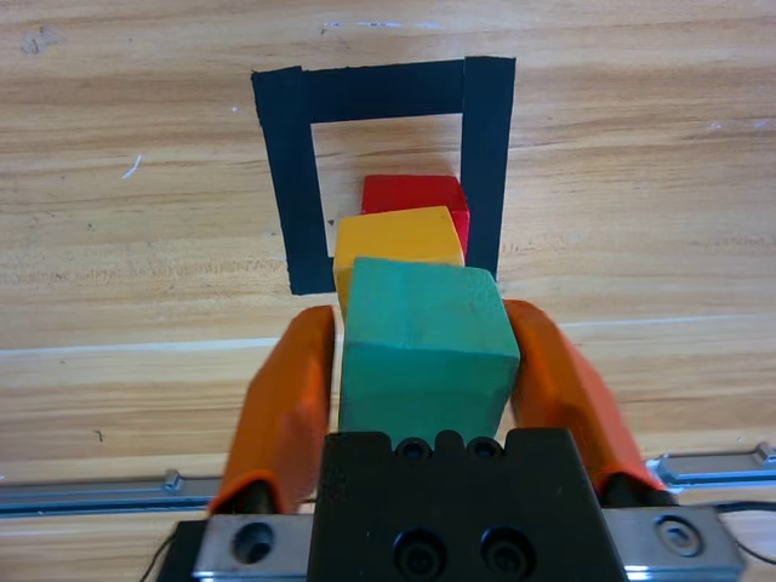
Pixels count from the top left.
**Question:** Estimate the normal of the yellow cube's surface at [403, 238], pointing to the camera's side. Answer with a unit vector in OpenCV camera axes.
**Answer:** (-0.13, -0.71, -0.69)

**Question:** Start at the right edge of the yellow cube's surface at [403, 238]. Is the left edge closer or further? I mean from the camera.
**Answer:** Further

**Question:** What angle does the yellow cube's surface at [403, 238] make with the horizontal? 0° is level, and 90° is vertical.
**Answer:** 79 deg

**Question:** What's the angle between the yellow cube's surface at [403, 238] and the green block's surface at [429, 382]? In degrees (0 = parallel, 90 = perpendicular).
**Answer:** 77 deg

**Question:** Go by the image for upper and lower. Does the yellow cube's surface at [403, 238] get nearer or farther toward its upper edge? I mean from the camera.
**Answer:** Farther

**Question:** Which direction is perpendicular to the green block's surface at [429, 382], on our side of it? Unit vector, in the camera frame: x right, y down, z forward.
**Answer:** (-0.01, 0.52, -0.85)

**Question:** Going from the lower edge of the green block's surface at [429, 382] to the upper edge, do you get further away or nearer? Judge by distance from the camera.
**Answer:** Nearer

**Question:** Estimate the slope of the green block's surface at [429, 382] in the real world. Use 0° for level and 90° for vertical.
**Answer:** 2 deg

